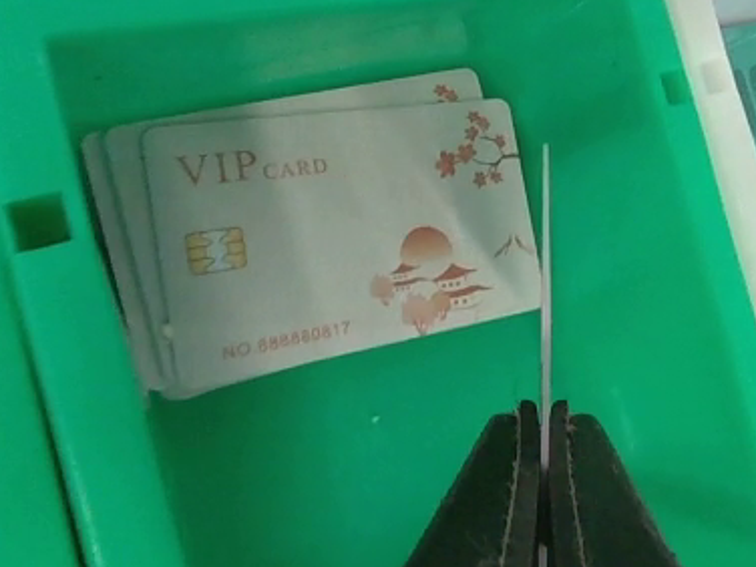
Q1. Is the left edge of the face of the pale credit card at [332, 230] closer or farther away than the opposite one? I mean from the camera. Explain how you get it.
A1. Normal (right, down, forward): [0.28, 0.01, -0.96]
Result: closer

